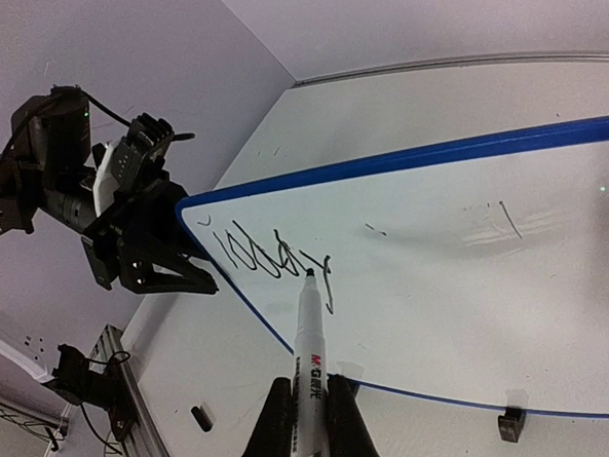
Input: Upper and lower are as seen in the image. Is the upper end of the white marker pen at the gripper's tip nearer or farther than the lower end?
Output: farther
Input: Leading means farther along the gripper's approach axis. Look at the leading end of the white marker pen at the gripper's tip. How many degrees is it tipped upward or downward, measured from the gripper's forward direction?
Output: 1° down
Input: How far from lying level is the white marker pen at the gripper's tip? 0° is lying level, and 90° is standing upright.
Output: 18°
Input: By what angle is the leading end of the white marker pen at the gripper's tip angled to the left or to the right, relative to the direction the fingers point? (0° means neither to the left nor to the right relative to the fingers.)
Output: 1° right
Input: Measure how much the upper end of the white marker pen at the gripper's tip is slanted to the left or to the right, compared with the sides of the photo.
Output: 1° right
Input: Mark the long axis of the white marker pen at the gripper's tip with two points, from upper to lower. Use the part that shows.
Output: (311, 269) and (308, 456)
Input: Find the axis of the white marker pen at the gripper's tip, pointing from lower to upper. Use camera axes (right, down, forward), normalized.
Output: (0.03, -0.47, 0.88)
